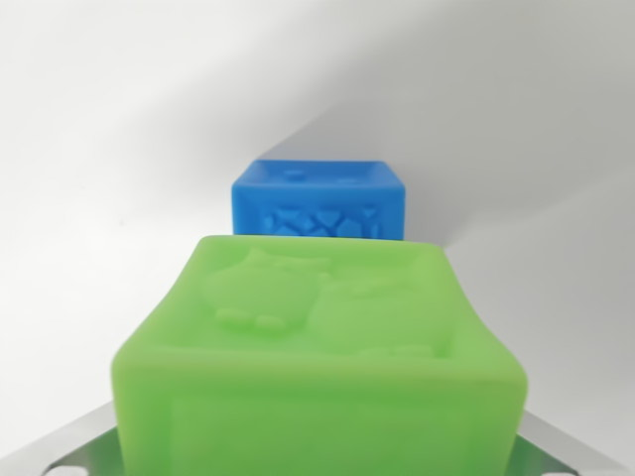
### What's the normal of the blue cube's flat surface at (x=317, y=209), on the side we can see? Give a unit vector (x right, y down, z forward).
(-0.01, 0.27, -0.96)

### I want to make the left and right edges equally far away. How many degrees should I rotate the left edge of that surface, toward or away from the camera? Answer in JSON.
{"turn": "toward", "degrees": 1}

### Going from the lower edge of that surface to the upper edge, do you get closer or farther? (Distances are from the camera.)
Closer.

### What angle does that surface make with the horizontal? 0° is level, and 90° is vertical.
1°.

